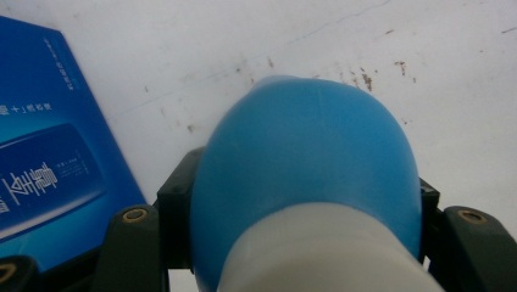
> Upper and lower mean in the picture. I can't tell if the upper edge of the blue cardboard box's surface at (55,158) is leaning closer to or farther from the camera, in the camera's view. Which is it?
Farther from the camera.
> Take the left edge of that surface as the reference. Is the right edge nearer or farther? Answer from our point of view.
Farther.
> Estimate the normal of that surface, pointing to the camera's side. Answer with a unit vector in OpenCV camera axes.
[0.94, -0.33, -0.12]
